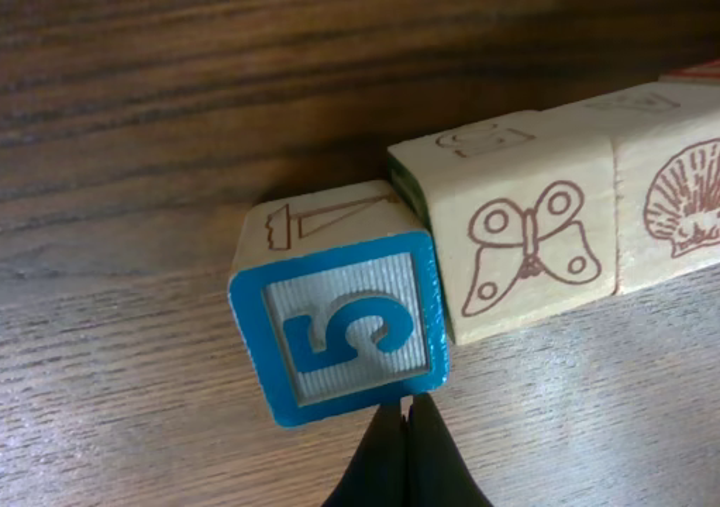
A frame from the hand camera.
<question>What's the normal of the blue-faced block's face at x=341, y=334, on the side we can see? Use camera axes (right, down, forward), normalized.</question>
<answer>[0.09, 0.34, -0.94]</answer>
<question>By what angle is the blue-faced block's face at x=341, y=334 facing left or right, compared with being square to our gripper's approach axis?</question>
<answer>11 deg right</answer>
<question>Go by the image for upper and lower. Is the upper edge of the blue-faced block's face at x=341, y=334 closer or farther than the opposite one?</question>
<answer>closer</answer>
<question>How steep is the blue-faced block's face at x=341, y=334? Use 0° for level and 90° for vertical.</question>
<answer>3 deg</answer>
